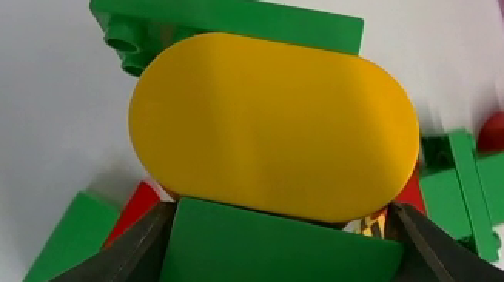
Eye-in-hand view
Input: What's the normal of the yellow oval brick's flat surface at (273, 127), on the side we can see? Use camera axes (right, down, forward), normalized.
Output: x=-0.05, y=-0.17, z=-0.98
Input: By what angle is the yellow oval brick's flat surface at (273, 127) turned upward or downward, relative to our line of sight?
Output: Up by 11 degrees.
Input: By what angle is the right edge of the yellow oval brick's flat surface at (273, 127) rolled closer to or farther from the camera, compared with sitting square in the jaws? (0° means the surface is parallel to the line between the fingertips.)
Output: Farther by 1 degree.
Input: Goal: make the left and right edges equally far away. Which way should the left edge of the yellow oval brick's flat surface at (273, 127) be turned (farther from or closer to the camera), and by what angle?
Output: Turn it closer to the camera by 1 degree.
